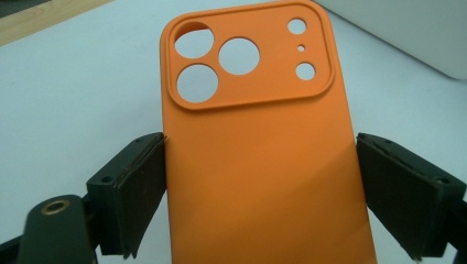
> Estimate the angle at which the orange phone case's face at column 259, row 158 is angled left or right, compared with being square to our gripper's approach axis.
3 degrees left.
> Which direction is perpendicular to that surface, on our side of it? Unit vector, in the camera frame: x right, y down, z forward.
x=-0.05, y=-0.12, z=-0.99
